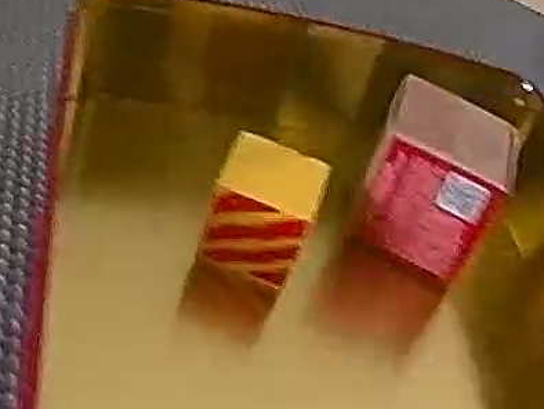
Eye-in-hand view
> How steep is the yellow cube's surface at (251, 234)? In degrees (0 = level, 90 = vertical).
86°.
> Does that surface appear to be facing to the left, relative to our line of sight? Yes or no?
Yes.
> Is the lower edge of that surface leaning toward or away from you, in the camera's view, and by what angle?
Away by 45°.
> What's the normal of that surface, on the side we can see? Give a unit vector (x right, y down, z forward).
x=-0.20, y=0.67, z=-0.72
